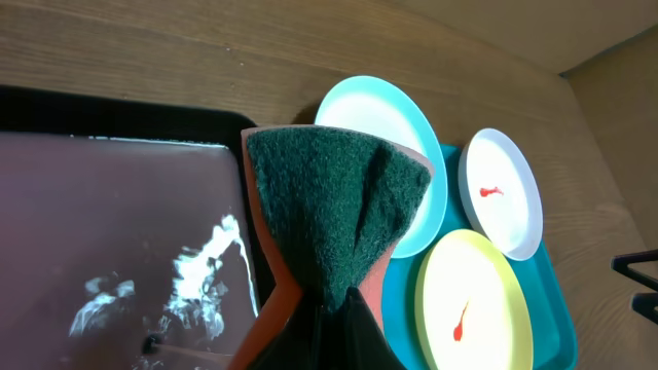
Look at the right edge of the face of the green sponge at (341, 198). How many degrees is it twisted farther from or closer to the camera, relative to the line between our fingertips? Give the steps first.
Normal (right, down, forward): (0.10, 0.04, -0.99)
Line between the fingertips: (1.00, 0.01, 0.00)
Result: farther by 6°
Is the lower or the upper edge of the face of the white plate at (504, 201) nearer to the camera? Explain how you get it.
Normal (right, down, forward): (0.53, -0.25, -0.81)
Result: lower
